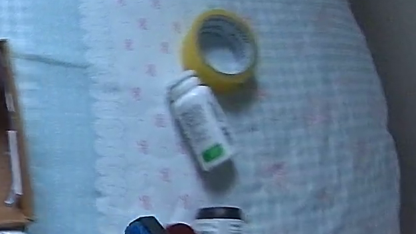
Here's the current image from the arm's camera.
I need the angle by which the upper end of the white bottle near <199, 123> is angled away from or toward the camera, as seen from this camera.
Away from the camera by 6 degrees

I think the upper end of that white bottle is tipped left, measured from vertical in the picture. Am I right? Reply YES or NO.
YES

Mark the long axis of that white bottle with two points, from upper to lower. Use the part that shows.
<179, 76> and <218, 170>

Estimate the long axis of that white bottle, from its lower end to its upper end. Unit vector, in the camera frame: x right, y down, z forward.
[-0.41, -0.90, 0.10]

